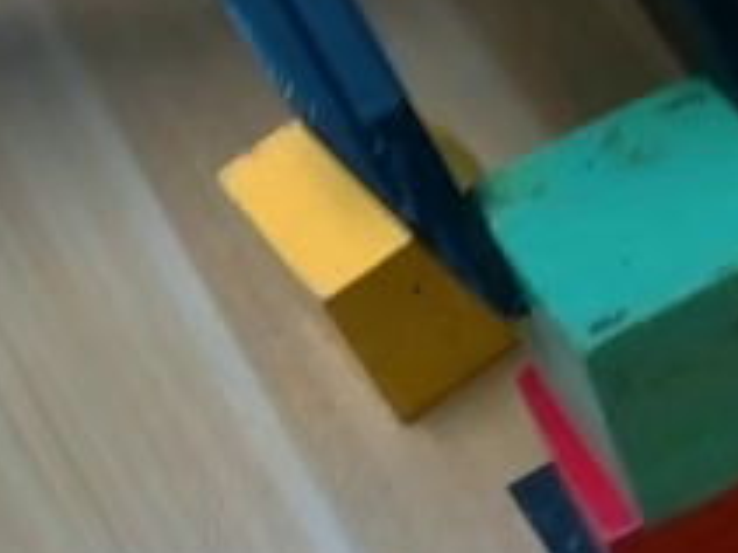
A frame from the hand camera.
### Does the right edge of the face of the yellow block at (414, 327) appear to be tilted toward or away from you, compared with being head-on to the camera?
Away

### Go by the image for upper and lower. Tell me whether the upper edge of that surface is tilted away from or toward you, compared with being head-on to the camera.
Toward

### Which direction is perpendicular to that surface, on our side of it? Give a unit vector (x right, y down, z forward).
[0.43, 0.56, -0.71]

